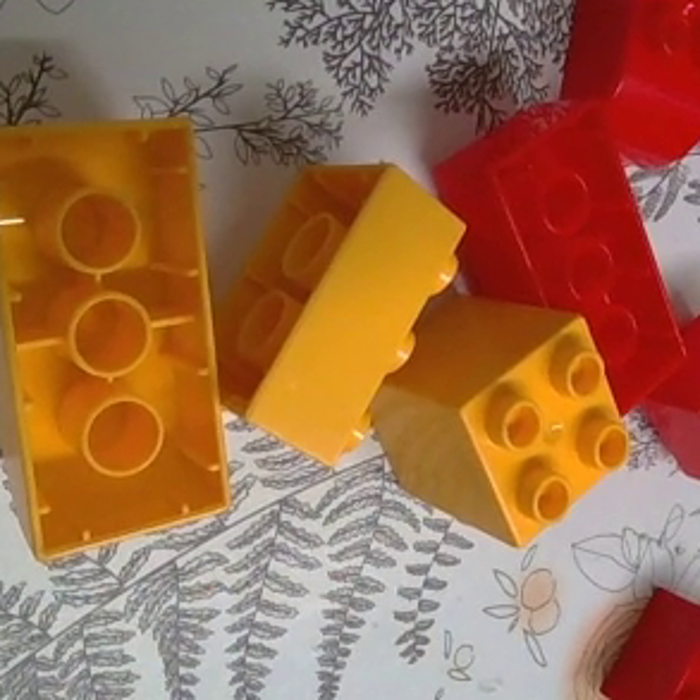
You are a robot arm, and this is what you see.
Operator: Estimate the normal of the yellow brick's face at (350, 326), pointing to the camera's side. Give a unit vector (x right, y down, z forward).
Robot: [0.50, 0.15, -0.85]
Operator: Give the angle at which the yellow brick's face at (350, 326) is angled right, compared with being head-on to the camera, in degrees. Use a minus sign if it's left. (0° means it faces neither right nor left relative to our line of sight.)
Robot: 30
